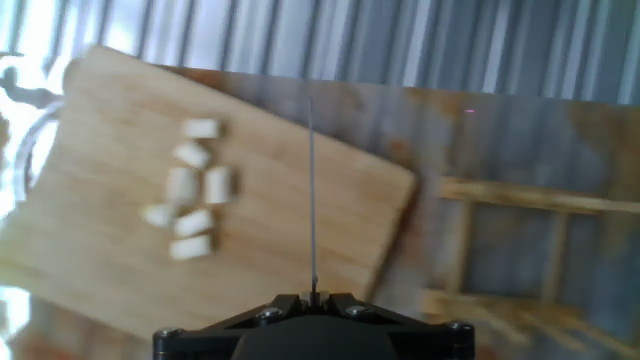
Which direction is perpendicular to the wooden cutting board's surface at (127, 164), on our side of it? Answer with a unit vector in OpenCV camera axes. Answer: (0.04, 0.03, -1.00)
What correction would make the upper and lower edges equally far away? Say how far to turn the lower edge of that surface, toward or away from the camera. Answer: 0 degrees
